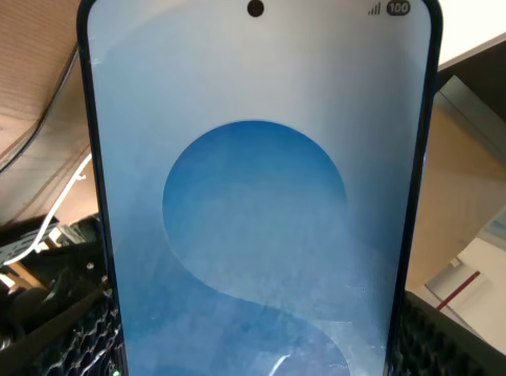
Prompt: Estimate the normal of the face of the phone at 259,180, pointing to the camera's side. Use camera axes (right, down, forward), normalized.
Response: (-0.04, 0.24, -0.97)

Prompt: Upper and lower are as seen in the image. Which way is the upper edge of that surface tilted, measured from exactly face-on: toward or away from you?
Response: toward

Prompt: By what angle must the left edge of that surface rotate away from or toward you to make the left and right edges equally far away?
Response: turn it 1° toward me

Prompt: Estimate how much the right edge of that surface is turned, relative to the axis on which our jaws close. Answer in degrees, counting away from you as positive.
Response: -2

